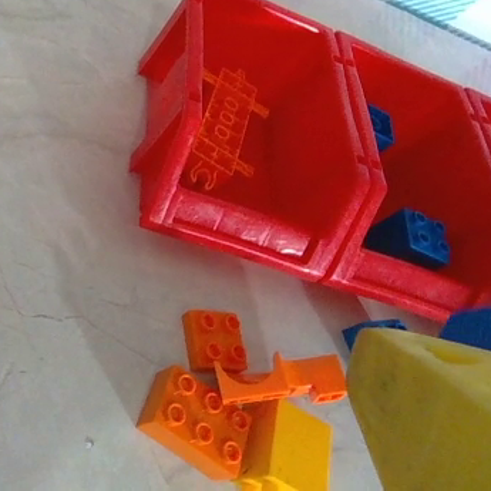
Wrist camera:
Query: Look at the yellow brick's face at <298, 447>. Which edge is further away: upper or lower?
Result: Upper.
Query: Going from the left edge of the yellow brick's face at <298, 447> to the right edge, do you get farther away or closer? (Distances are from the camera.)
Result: Farther away.
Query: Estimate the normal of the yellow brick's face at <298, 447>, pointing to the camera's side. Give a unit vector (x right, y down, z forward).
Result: [0.57, -0.42, -0.71]
